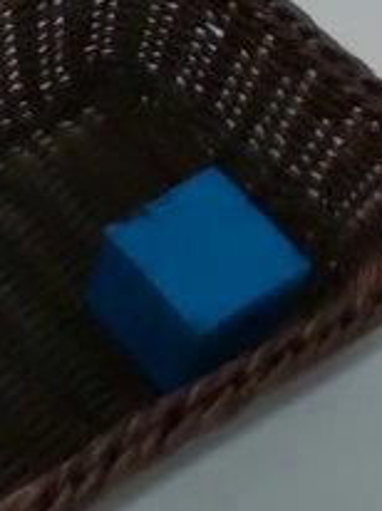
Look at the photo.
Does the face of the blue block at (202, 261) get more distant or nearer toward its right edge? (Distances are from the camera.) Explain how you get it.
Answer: Normal (right, down, forward): x=0.19, y=-0.53, z=-0.82
Result: More distant
